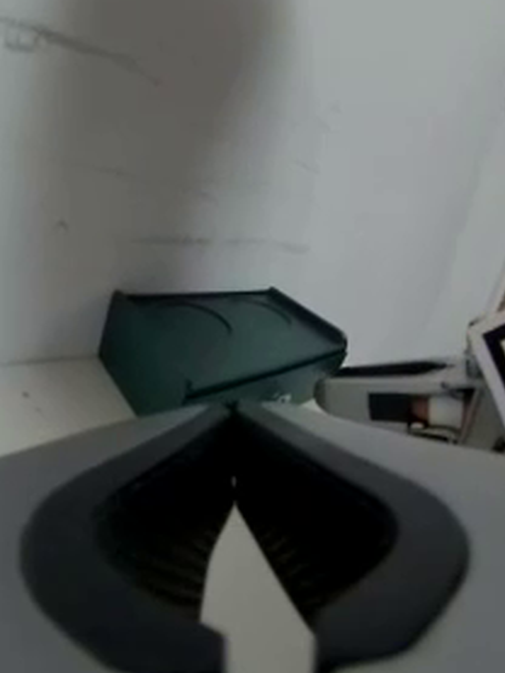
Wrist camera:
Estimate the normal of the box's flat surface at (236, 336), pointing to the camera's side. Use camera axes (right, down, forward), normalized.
[0.36, -0.81, -0.47]
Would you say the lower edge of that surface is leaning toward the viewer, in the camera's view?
yes
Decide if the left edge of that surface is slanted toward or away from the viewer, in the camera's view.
toward the viewer
